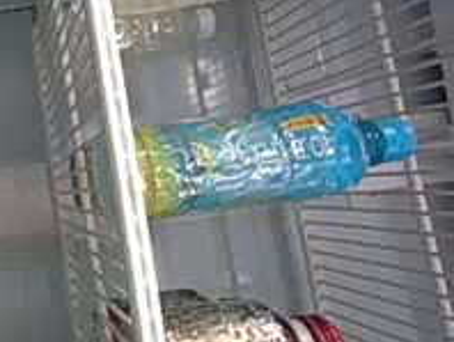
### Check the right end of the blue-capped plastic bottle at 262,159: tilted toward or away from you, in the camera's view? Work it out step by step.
Ends: right 418,140; left 140,174
Axis, left to right (right, down, forward): x=0.90, y=-0.13, z=0.42
Result: away

